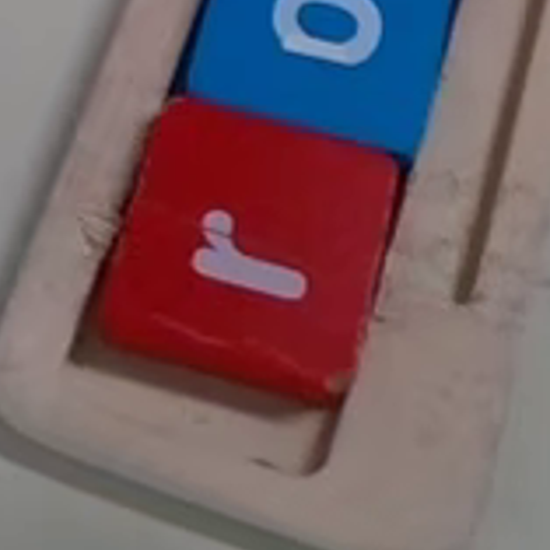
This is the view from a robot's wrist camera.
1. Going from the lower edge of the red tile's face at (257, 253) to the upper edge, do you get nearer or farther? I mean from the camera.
Farther
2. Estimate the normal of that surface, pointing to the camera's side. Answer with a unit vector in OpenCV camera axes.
x=0.16, y=-0.27, z=-0.95
